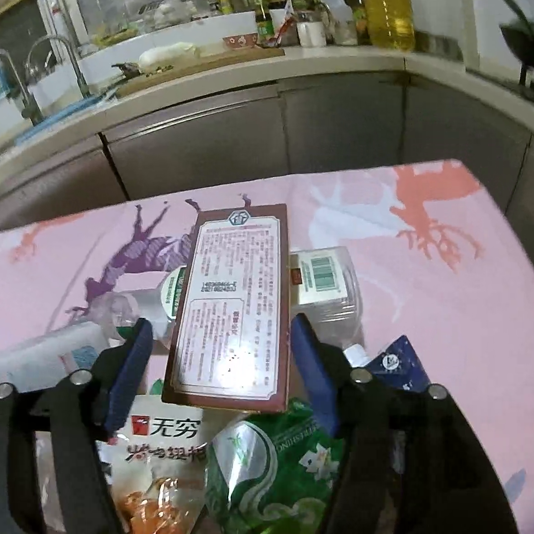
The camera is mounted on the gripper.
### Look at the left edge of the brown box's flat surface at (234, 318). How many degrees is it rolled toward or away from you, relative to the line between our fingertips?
15° away

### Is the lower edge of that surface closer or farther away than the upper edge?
Closer

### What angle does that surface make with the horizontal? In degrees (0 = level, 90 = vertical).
7°

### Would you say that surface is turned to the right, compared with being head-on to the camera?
No

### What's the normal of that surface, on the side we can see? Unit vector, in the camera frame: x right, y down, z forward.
(-0.12, -0.54, -0.83)

